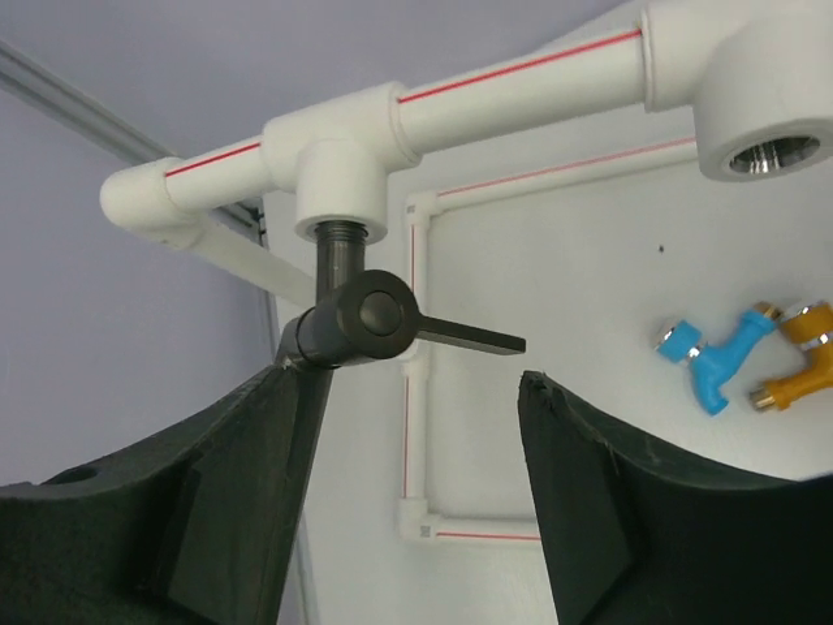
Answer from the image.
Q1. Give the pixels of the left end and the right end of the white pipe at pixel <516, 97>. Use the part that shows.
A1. <402, 127> and <644, 65>

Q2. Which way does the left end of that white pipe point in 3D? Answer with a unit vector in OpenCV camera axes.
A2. x=-0.92, y=0.10, z=0.38

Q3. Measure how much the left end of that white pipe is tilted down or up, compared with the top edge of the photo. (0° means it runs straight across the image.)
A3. 14 degrees down

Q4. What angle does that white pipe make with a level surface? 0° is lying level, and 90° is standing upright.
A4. 2 degrees

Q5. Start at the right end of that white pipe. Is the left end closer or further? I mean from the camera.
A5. Further

